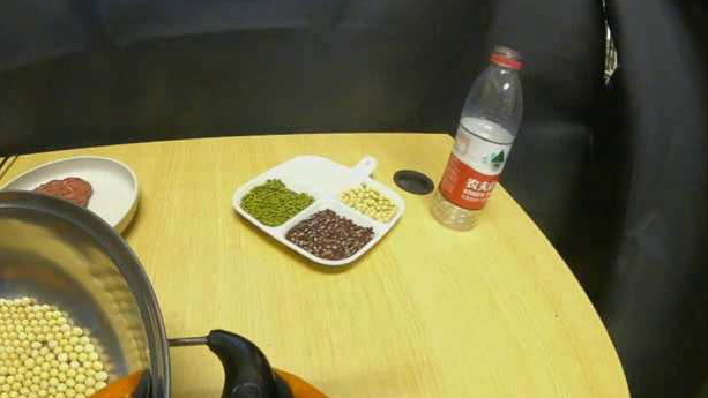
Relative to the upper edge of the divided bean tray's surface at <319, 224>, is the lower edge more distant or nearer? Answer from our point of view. Nearer.
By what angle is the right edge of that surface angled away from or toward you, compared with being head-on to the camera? 9 deg away from me.
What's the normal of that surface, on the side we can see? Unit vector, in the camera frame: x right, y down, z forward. x=0.16, y=-0.77, z=-0.62
